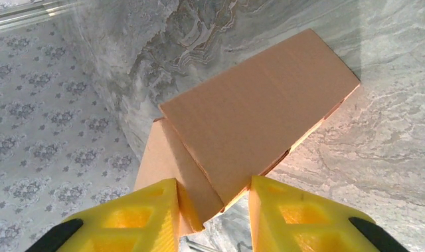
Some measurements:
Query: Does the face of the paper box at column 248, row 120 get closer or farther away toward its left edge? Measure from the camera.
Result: Closer
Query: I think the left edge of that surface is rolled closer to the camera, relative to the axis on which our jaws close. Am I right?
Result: Yes
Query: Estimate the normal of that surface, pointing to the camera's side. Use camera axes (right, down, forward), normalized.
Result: [0.32, -0.35, -0.88]
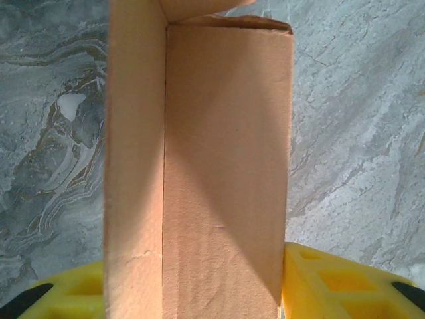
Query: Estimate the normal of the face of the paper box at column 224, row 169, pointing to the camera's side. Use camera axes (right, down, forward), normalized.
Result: [-0.02, 0.05, -1.00]
